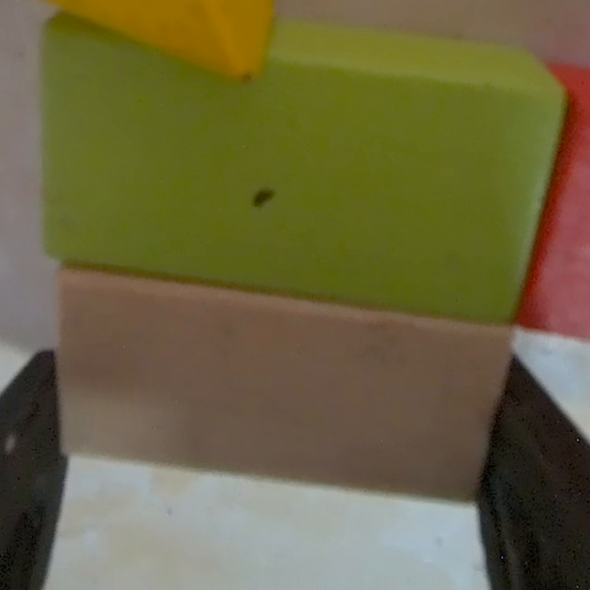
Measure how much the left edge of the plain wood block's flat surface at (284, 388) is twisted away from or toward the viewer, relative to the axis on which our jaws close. 4° away
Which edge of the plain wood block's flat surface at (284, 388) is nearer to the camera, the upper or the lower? upper
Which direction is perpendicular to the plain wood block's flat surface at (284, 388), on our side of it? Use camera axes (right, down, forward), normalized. (-0.03, 0.64, -0.77)
